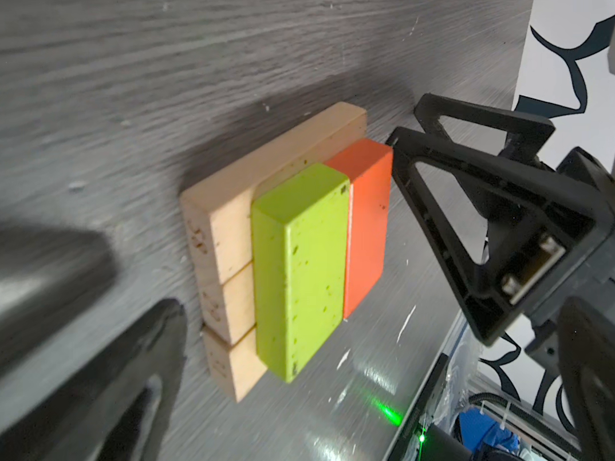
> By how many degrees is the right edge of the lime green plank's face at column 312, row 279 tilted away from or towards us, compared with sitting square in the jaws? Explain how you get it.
Normal (right, down, forward): (0.74, 0.41, -0.53)
Line between the fingertips: (0.99, 0.02, -0.14)
Result: Away by 54°
